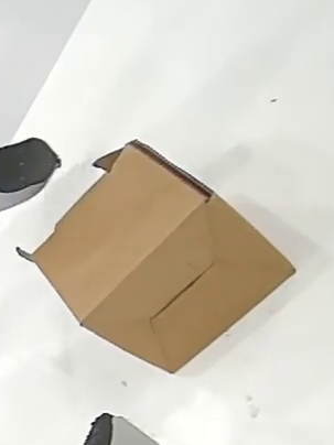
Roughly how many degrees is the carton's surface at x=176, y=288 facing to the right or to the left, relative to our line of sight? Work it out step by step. Normal (right, down, forward): x=0.43, y=0.39, z=-0.81
Result: 29° right
